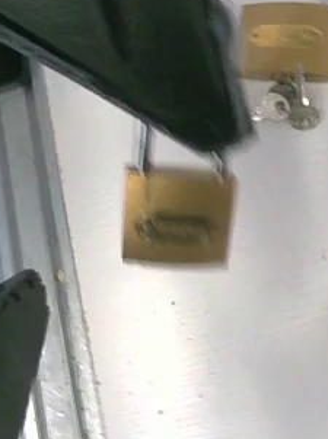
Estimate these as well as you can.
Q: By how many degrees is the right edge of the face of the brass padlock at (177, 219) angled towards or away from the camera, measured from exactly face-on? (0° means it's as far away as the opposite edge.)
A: away from the camera by 6 degrees
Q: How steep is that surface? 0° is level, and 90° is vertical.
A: 36 degrees
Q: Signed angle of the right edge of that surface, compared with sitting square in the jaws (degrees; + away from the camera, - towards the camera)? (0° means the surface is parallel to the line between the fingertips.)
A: 9
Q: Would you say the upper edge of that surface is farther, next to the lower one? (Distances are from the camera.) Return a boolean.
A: false
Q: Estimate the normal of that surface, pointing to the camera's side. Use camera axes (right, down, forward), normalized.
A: [0.07, 0.33, -0.94]
